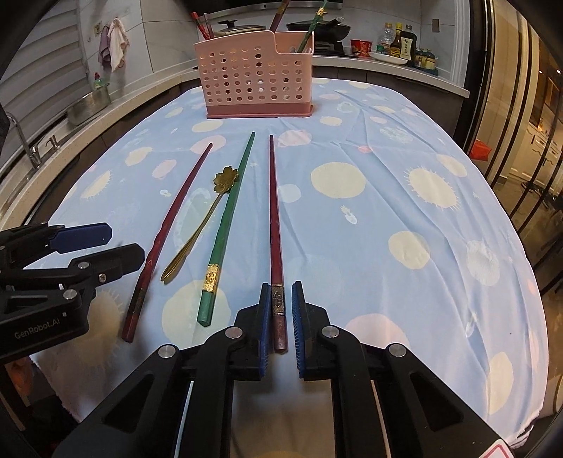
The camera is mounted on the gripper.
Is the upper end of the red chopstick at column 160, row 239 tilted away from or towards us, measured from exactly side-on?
away from us
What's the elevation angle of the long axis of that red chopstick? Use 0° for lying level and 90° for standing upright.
1°
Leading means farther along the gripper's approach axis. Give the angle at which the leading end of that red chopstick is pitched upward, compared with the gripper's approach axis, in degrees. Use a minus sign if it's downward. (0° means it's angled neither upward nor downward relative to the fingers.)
36
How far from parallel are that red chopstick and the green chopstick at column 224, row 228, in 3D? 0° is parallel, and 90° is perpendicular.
1°
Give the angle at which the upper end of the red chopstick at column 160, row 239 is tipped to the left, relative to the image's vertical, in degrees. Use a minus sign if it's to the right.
-23
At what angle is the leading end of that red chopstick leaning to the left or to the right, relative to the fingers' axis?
3° to the right
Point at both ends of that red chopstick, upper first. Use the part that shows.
column 212, row 143 and column 126, row 341
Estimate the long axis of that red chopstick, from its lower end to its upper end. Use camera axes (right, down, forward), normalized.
[0.04, -0.75, 0.66]
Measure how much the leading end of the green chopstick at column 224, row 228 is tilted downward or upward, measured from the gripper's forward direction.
36° upward
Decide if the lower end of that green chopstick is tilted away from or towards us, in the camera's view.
towards us
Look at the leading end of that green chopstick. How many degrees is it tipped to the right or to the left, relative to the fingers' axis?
2° to the right
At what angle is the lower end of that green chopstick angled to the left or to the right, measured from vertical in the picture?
15° to the left
